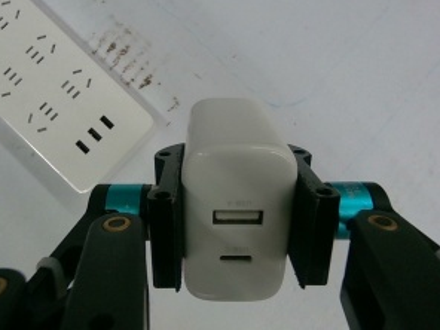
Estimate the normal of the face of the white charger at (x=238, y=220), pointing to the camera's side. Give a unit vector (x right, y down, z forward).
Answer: [0.10, 0.36, -0.93]
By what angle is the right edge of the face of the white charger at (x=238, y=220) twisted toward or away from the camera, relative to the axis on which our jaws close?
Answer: Away by 1°
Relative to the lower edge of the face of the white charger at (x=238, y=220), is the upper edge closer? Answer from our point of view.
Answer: Yes
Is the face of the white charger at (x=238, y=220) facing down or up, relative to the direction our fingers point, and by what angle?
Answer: Down by 1°
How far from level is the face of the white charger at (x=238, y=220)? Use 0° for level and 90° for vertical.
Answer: 22°
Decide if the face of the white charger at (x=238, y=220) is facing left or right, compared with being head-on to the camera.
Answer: Right
